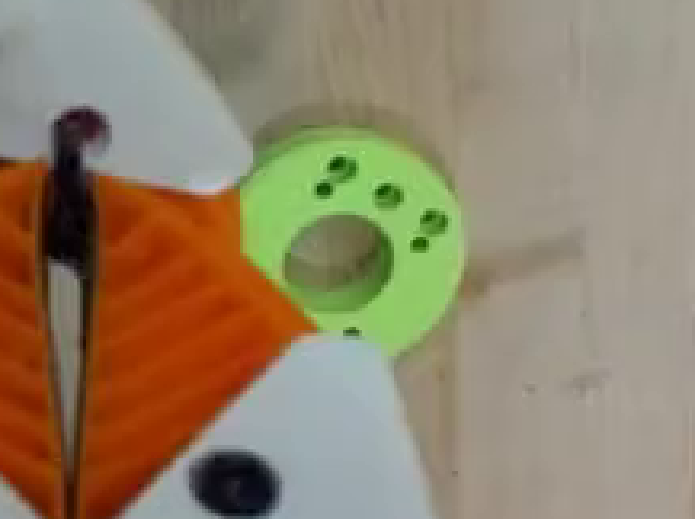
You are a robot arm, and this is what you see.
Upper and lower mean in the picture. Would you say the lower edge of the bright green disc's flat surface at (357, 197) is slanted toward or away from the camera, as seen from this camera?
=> Away
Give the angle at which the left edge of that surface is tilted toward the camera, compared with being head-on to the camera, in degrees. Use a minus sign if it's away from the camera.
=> 17
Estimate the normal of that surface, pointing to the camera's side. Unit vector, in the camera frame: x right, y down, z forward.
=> x=0.27, y=0.44, z=-0.86
